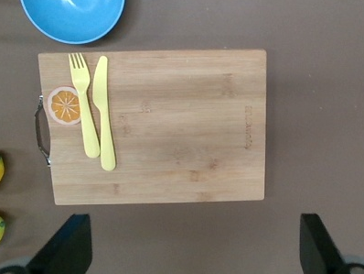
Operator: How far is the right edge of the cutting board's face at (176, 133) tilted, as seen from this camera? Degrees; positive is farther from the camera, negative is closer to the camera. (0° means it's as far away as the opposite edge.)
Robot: -5
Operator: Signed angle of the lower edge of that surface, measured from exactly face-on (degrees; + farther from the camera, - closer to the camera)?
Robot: 18
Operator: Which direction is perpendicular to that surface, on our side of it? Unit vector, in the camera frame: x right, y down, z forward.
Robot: (-0.07, 0.33, -0.94)
